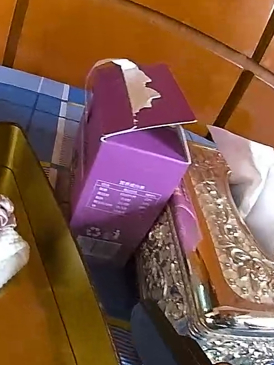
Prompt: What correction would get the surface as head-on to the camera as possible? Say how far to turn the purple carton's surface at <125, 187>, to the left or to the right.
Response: Turn it 9° left.

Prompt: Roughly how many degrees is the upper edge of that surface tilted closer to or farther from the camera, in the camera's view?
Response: 42° closer.

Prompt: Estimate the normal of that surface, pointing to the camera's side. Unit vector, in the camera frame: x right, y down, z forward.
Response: [0.14, 0.65, -0.75]

